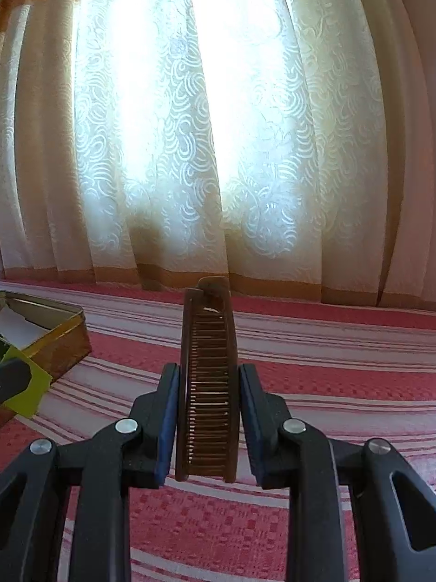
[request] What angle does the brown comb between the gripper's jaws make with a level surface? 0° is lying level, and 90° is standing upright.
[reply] 29°
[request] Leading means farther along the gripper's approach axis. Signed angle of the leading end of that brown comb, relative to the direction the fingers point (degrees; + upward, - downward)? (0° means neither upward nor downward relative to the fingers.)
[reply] 37
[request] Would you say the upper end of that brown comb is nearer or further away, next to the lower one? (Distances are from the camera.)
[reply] further away
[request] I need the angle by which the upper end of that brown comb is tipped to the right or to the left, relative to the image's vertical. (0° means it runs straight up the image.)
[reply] right by 1°
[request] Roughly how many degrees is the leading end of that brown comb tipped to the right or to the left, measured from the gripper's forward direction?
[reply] right by 1°
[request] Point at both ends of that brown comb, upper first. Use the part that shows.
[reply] 209,276 and 206,482
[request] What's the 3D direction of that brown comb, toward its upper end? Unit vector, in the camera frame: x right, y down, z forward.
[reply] (-0.01, -0.77, 0.64)
